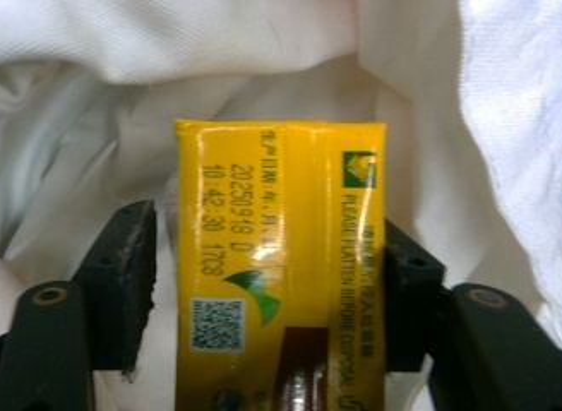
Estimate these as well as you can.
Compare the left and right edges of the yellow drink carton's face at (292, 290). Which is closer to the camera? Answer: Left
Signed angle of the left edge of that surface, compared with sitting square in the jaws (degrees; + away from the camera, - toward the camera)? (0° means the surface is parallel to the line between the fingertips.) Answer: 1
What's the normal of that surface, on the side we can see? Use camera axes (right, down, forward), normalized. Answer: x=0.17, y=0.04, z=-0.99
